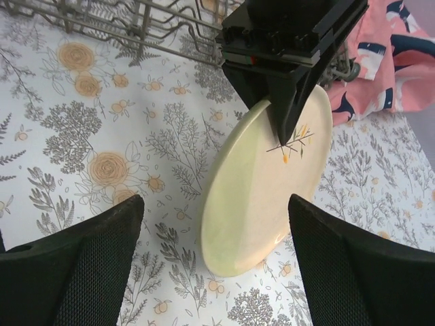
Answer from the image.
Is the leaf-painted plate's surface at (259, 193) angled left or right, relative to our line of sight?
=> right
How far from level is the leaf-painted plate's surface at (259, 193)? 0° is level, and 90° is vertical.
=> 44 degrees
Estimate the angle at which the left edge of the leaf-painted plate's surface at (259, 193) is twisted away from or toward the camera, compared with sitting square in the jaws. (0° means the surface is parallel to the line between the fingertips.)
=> 44 degrees toward
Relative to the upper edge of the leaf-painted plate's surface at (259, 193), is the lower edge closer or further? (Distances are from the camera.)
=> further
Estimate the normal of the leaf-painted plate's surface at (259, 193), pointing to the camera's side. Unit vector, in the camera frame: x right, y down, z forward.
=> [0.69, 0.36, -0.63]
